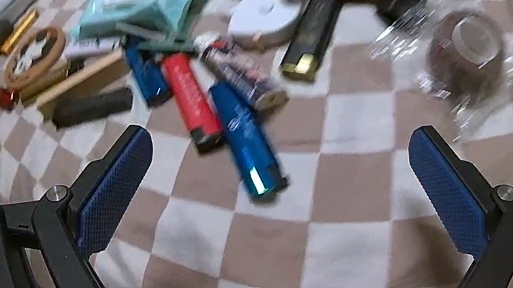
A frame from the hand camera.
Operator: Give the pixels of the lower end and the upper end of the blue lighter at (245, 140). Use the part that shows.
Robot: (271, 200) and (221, 79)
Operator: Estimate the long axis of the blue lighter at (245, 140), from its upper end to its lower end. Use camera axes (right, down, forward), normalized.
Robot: [0.35, 0.80, -0.48]
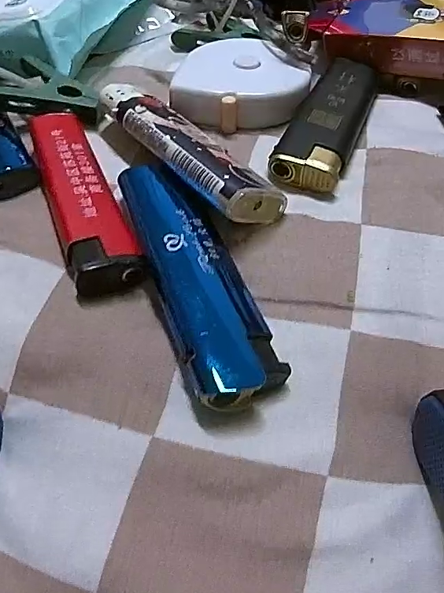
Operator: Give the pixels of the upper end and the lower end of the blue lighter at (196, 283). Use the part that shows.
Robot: (142, 162) and (251, 403)
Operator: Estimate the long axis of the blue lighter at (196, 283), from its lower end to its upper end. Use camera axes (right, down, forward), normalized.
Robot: [-0.36, -0.75, 0.55]
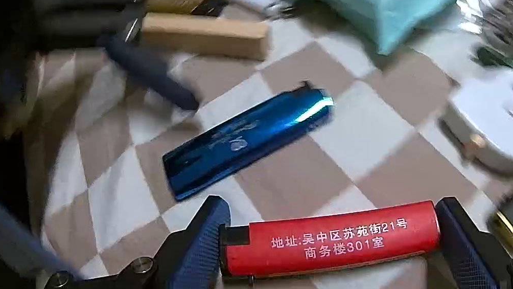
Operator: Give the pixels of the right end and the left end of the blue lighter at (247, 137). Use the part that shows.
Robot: (330, 95) and (165, 181)
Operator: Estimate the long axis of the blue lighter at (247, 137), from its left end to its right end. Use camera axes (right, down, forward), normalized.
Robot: [0.89, -0.46, 0.04]
